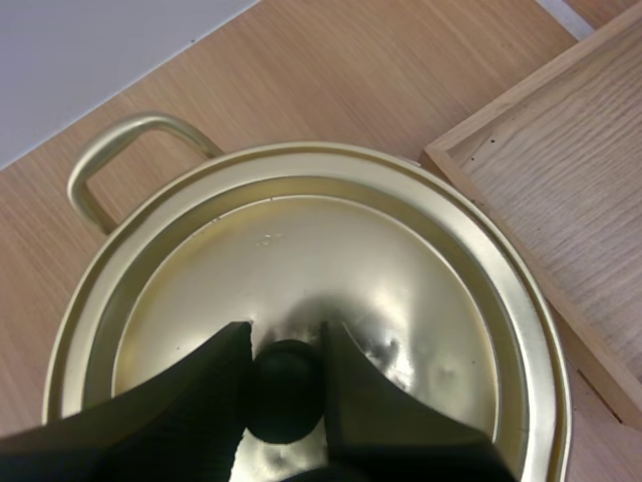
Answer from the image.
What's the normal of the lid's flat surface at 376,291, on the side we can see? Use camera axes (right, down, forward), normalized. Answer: (-0.13, -0.19, -0.97)
